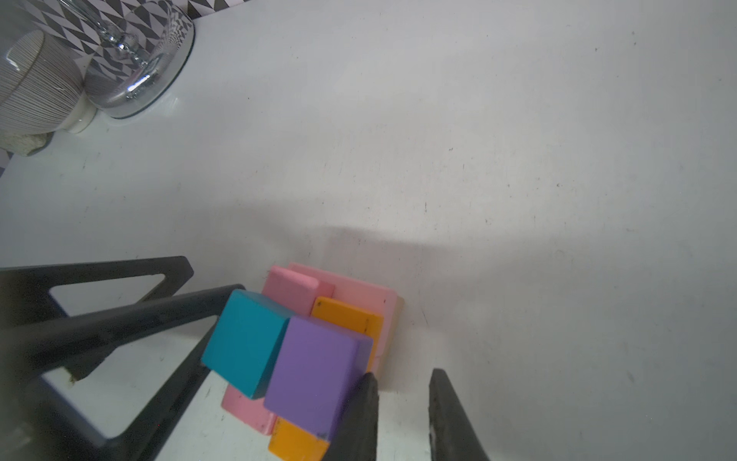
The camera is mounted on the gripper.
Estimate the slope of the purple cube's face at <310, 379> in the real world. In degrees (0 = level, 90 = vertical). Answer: 2 degrees
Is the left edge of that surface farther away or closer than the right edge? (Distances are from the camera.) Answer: Farther away
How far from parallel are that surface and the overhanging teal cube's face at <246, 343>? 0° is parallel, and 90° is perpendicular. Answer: 2 degrees
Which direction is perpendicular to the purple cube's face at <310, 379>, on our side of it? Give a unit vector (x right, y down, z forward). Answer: (-0.37, -0.34, -0.87)
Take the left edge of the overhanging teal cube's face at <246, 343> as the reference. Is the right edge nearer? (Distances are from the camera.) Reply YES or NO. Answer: YES
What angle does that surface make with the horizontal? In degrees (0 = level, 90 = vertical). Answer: 2 degrees
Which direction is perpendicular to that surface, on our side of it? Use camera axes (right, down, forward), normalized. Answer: (-0.34, -0.36, -0.87)
